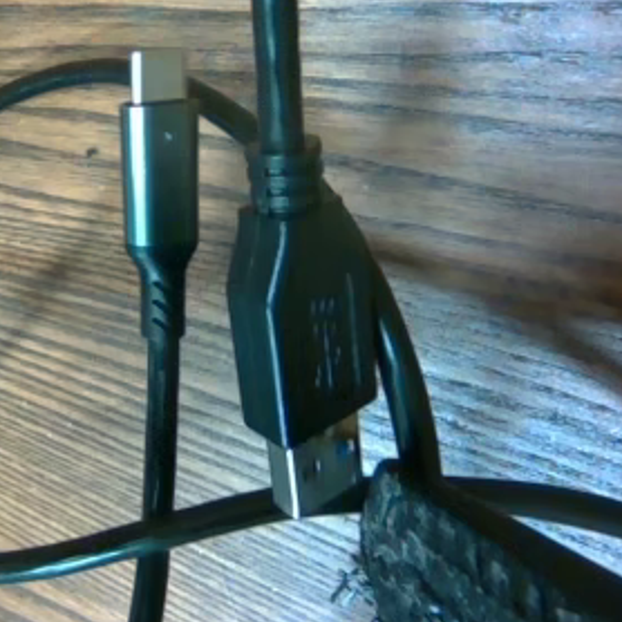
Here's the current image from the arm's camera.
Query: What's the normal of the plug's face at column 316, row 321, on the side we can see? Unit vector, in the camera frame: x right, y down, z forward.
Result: (0.57, 0.17, -0.80)
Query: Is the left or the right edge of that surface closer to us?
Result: Left.
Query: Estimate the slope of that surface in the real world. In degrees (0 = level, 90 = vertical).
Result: 57°.
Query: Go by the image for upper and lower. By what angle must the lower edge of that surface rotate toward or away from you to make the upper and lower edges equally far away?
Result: Turn it 13° toward me.
